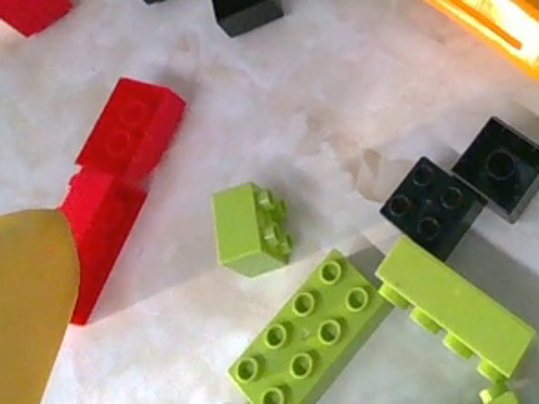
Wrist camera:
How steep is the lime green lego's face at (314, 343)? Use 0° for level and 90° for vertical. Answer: 1°
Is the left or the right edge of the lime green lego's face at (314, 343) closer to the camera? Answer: the right edge
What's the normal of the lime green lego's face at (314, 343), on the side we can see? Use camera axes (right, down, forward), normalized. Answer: x=-0.36, y=-0.27, z=-0.89
